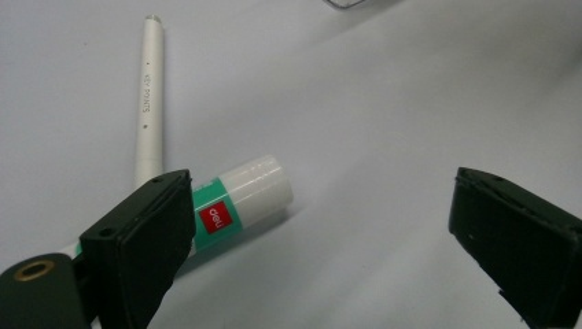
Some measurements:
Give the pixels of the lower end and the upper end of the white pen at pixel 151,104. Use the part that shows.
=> 149,187 and 154,15
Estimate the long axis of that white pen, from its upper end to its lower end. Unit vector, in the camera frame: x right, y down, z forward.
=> (0.21, 0.84, -0.50)
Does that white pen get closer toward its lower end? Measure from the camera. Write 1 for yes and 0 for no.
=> 1
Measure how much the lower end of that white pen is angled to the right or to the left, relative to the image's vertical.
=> 2° left.
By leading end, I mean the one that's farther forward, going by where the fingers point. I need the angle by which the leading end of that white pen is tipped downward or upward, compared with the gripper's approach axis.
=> 42° up.
